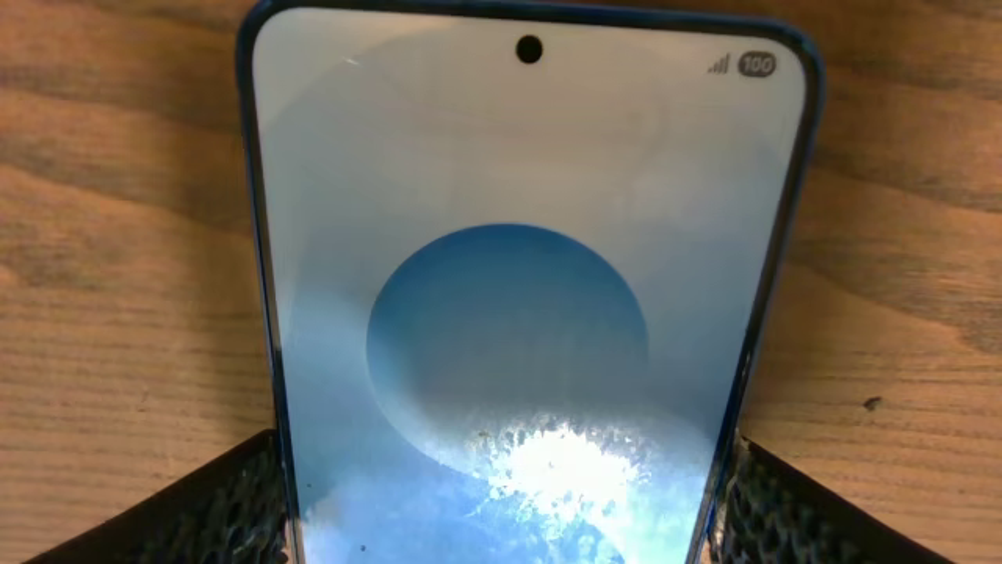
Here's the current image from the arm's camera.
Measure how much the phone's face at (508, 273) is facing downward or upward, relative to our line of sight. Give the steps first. Normal (right, down, forward): (-0.04, 0.35, -0.93)
Result: Down by 20 degrees.
